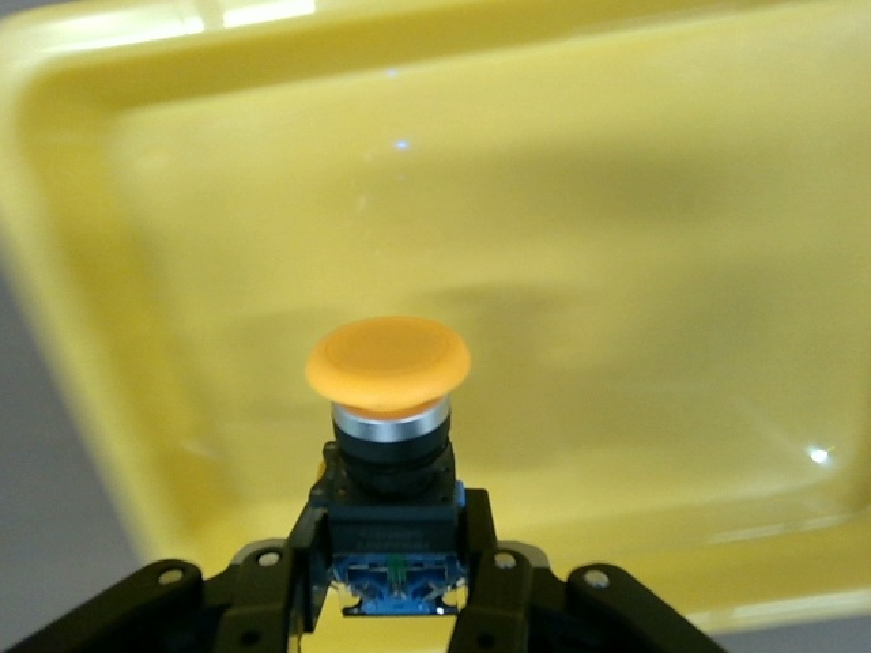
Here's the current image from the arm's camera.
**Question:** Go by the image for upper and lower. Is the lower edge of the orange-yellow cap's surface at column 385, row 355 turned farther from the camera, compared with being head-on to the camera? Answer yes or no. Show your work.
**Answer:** Normal (right, down, forward): x=-0.06, y=-0.86, z=-0.51
Result: no

